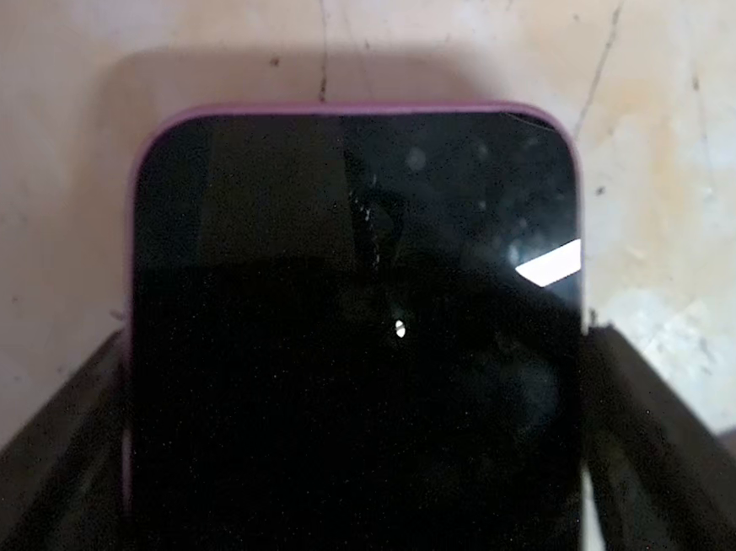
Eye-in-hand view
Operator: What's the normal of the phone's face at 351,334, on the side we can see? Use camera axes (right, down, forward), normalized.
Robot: x=0.08, y=0.27, z=-0.96
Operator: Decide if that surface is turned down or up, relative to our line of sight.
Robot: Down
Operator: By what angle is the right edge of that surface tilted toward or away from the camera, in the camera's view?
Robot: 3° away
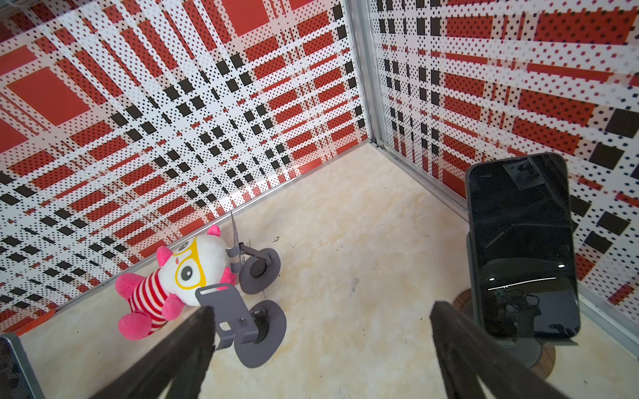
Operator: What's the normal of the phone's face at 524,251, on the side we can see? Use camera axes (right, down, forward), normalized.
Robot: x=-0.29, y=0.10, z=-0.95
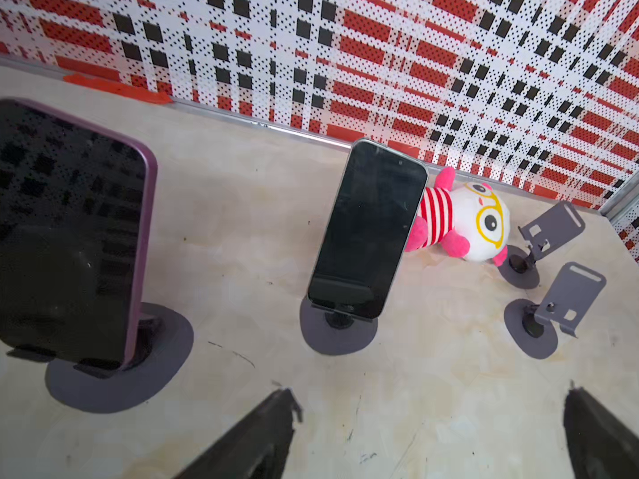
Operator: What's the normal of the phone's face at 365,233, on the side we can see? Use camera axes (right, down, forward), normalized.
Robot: x=-0.14, y=0.21, z=-0.97
